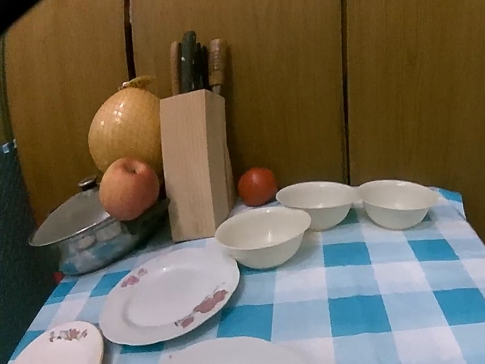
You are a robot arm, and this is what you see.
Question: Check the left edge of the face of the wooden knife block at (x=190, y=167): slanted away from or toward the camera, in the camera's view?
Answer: away from the camera

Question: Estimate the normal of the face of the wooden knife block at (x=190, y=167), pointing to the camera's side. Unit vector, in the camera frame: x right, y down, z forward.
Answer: x=-0.18, y=0.09, z=-0.98

